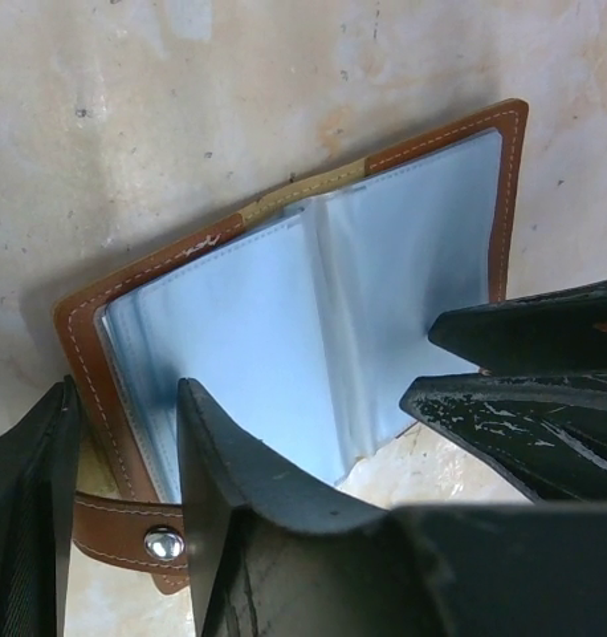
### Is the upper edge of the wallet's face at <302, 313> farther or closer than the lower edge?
Closer.

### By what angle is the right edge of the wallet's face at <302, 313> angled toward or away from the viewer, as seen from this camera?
Away from the viewer by 42°.

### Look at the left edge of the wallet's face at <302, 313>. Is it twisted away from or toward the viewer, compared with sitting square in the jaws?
Toward the viewer.

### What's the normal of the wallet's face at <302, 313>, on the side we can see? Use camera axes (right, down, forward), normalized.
[0.65, 0.23, -0.72]

